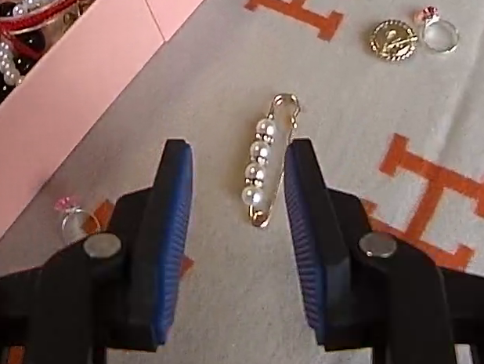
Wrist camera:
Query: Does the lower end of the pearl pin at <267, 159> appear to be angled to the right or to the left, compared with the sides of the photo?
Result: To the left
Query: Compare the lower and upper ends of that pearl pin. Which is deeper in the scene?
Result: The upper end
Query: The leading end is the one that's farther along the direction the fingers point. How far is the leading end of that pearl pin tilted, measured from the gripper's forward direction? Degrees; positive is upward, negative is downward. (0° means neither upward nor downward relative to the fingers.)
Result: 40
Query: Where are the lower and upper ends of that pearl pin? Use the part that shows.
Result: <250, 225> and <284, 92>
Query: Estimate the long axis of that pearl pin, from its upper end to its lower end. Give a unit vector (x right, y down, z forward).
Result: x=-0.25, y=0.93, z=-0.28
